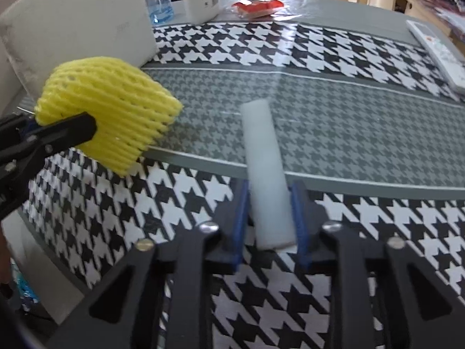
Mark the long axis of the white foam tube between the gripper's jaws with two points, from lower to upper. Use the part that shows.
(x=279, y=247) and (x=253, y=100)
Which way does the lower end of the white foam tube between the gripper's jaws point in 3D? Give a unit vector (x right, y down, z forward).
x=0.07, y=0.88, z=-0.46
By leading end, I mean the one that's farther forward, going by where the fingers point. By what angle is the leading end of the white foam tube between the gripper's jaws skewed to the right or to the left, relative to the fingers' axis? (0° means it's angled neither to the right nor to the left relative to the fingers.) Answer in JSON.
{"direction": "left", "degrees": 11}
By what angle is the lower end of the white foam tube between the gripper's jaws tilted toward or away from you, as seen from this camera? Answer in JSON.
{"direction": "toward", "degrees": 30}
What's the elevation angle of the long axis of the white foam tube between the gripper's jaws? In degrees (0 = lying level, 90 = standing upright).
1°.
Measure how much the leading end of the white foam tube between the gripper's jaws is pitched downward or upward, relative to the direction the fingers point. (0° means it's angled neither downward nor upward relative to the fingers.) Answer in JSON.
{"direction": "up", "degrees": 37}
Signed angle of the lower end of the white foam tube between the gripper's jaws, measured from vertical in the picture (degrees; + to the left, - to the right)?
-10
